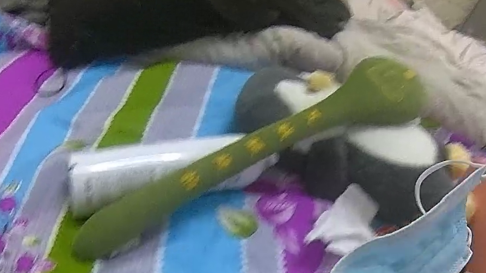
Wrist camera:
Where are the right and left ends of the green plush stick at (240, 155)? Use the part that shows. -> (418, 78) and (72, 252)
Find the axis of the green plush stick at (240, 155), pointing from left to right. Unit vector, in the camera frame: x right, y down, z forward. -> (0.83, -0.39, 0.39)
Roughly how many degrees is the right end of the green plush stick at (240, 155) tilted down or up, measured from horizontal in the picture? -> 27 degrees up
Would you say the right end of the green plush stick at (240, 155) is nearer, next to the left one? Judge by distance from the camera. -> no
